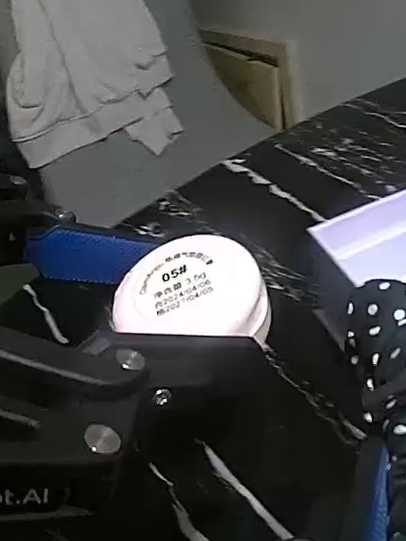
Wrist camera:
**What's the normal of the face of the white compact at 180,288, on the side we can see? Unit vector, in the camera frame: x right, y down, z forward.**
(-0.29, -0.68, -0.68)

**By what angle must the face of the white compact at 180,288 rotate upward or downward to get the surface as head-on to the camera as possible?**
Turn it 44° down.

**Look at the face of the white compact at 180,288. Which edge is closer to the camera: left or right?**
Right.

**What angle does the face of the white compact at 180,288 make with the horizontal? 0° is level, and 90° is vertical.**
5°.

